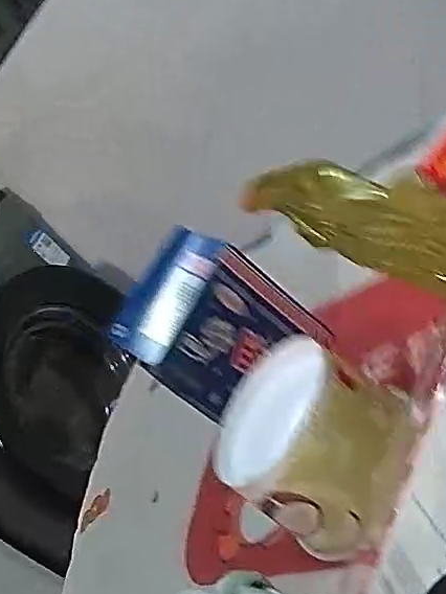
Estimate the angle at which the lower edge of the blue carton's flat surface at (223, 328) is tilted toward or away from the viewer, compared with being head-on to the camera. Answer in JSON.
{"direction": "none", "degrees": 0}
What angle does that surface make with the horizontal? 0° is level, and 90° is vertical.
89 degrees
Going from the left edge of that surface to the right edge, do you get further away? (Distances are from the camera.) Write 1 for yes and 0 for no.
1
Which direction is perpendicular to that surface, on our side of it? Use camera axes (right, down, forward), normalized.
(0.38, -0.03, -0.92)
